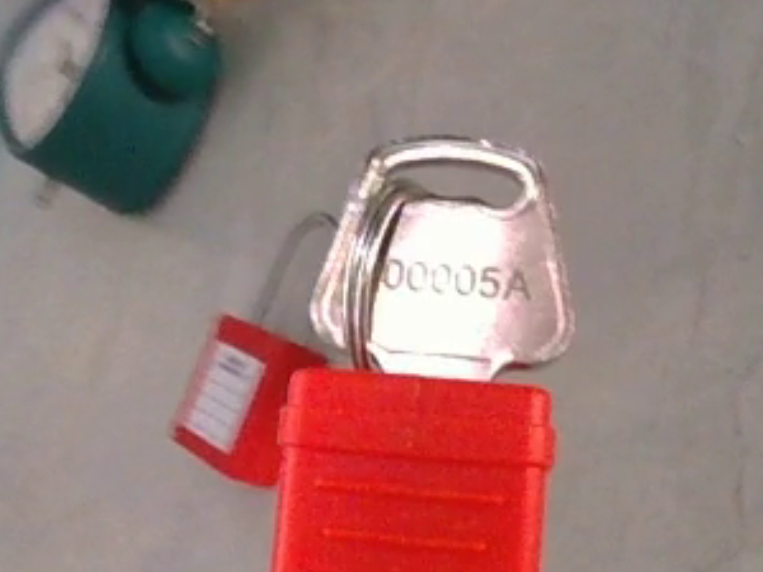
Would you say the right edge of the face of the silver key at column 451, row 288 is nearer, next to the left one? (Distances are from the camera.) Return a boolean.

False

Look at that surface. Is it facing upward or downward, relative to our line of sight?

Upward.

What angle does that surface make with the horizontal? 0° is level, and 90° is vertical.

50 degrees.

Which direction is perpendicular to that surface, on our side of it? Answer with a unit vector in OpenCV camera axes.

x=0.12, y=-0.28, z=-0.95

